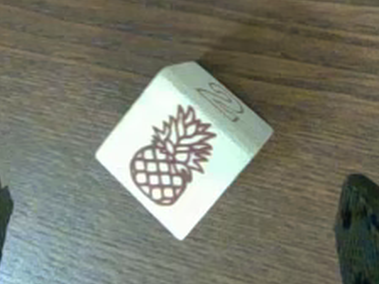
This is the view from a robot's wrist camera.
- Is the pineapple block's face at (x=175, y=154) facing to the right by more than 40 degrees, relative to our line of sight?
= No.
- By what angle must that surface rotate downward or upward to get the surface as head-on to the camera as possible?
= Turn it up by 13 degrees.
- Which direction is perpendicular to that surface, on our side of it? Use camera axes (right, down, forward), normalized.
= [-0.27, 0.19, -0.94]
